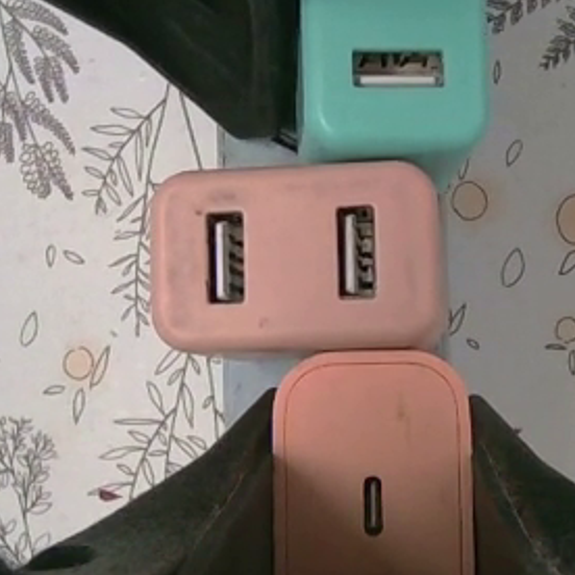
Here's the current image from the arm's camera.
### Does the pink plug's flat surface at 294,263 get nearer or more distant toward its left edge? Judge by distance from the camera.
more distant

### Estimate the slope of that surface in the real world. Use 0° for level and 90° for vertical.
3°

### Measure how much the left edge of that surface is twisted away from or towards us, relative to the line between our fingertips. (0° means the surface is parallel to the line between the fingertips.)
away by 2°

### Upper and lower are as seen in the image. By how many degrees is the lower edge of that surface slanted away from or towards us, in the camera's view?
towards by 6°

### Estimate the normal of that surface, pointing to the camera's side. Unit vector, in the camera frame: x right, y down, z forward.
x=-0.16, y=-0.08, z=-0.98

